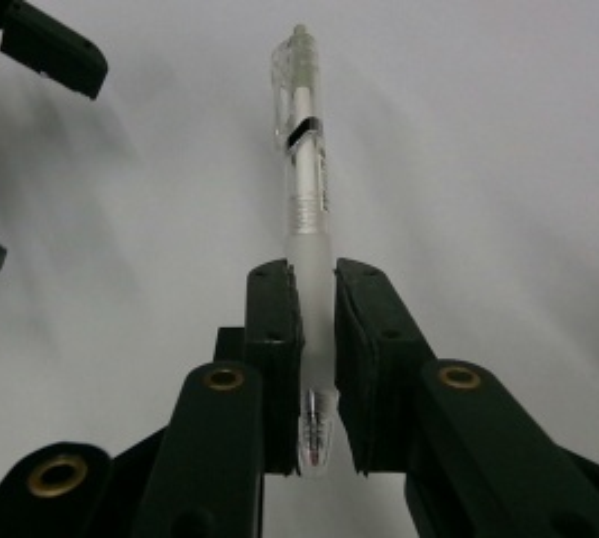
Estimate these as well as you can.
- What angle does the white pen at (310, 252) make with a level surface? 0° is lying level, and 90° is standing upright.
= 2°.
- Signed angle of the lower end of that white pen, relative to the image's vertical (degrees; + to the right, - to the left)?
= 4
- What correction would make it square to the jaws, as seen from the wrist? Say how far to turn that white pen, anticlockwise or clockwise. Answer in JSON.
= {"turn": "clockwise", "degrees": 2}
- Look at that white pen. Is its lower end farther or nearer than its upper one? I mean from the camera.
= Nearer.
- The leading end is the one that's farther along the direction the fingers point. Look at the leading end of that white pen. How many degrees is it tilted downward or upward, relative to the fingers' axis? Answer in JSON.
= {"direction": "up", "degrees": 46}
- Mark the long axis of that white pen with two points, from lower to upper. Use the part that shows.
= (326, 474) and (293, 26)
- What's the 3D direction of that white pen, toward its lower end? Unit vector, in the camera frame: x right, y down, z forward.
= x=0.05, y=0.89, z=-0.45
